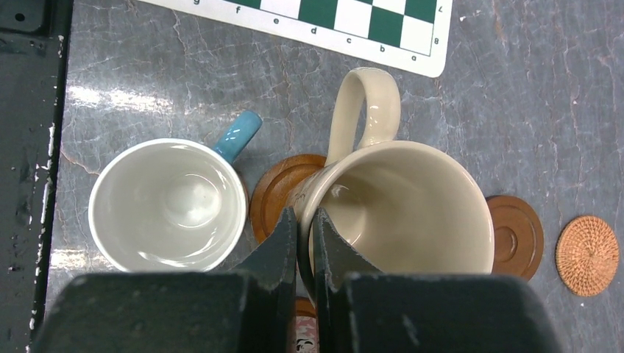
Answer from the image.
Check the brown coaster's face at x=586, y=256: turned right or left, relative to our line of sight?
right
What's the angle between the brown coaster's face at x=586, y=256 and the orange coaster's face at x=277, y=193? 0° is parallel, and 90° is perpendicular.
1°
